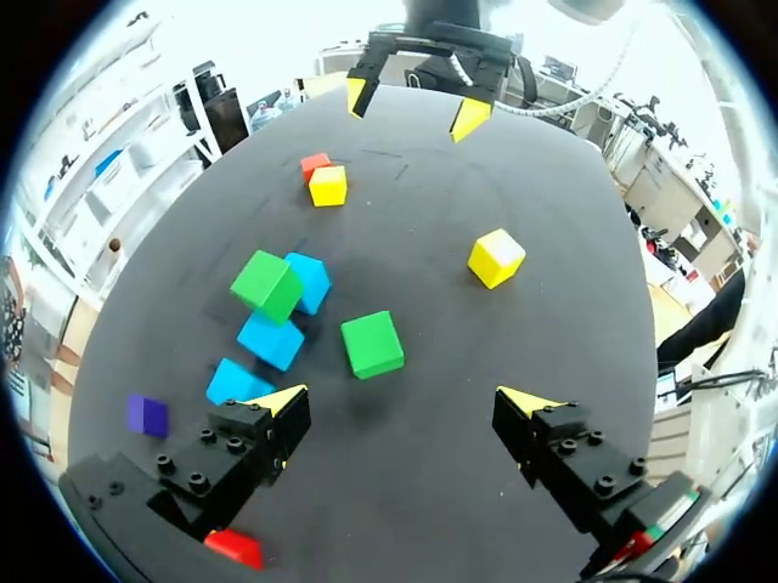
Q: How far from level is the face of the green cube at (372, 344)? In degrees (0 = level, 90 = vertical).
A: 0 degrees
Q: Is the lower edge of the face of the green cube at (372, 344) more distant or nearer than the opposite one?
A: Nearer
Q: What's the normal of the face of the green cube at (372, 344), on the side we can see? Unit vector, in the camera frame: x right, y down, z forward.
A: [-0.03, -0.50, -0.87]
